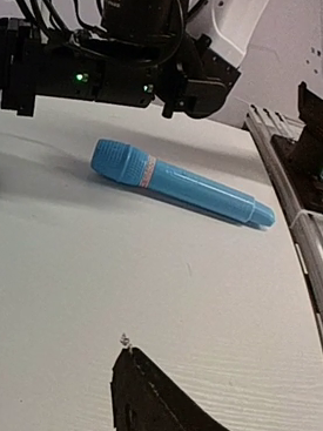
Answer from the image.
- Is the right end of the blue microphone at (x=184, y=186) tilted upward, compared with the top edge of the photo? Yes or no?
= no
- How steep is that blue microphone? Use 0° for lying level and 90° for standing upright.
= 4°
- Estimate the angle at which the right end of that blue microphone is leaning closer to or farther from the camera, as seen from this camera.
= farther from the camera by 14°
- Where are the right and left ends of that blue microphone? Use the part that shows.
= (x=274, y=222) and (x=94, y=153)
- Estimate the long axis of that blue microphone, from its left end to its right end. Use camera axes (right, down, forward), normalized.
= x=0.92, y=0.34, z=0.19
